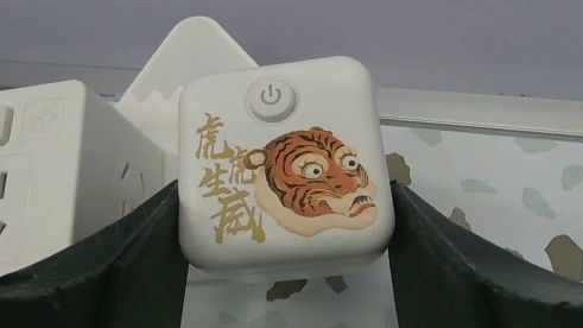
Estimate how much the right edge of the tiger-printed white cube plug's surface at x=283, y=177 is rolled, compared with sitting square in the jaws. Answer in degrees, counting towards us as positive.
7

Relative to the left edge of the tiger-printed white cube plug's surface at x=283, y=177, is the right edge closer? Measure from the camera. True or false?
True.

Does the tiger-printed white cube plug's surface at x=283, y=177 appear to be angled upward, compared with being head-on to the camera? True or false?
True.

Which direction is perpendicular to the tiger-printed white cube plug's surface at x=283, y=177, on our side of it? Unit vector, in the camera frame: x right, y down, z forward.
(-0.13, -0.34, -0.93)

